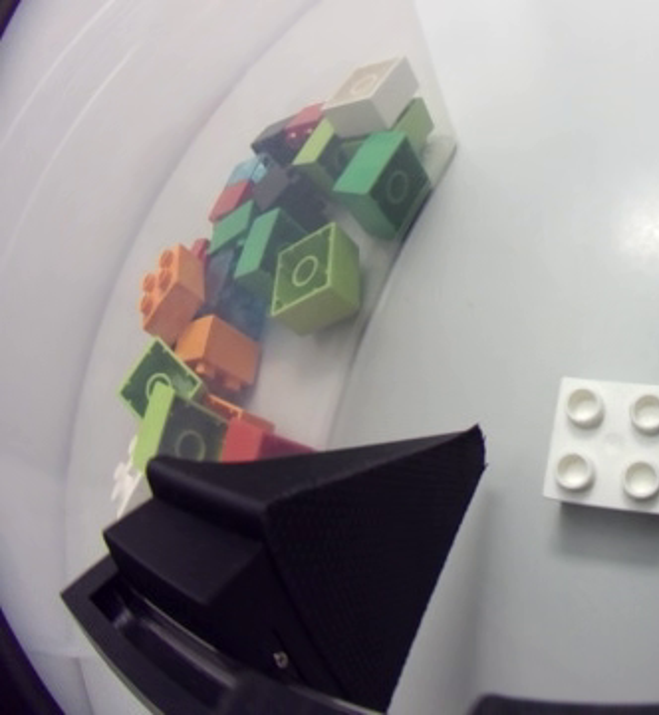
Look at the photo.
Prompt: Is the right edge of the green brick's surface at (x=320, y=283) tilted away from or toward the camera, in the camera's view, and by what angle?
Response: away by 43°

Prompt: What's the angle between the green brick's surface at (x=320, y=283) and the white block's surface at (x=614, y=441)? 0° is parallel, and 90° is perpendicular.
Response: 87°

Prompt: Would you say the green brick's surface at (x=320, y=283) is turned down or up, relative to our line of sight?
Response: down

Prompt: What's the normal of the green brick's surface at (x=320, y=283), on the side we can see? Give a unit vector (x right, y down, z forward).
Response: [0.70, 0.22, -0.68]

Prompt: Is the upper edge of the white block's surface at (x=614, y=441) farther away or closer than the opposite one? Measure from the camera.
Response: farther away

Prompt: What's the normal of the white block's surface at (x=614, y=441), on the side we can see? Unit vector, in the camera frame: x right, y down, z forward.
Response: [-0.63, -0.35, -0.69]

